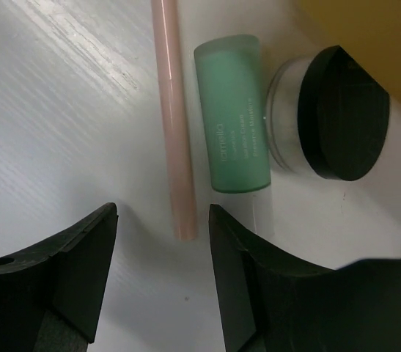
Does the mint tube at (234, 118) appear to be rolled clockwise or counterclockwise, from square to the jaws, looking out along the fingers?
counterclockwise

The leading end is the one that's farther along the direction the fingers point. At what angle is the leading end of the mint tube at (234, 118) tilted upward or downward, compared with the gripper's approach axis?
upward by 47°

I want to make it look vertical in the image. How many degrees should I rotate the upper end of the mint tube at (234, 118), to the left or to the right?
turn it to the right by 7°

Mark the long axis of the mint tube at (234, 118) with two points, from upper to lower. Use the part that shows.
(224, 37) and (242, 193)

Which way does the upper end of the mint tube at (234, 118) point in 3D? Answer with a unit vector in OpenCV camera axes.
(-0.13, -0.98, -0.15)

